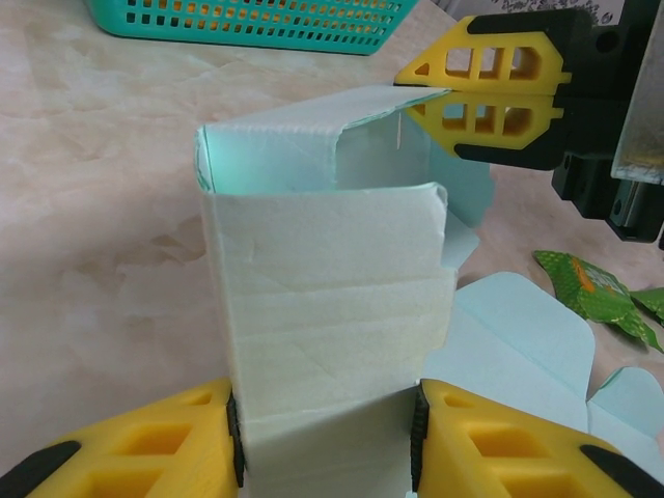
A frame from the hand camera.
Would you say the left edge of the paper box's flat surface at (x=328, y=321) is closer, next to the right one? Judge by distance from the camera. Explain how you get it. Normal (right, down, forward): x=0.21, y=0.35, z=-0.91
Result: Yep
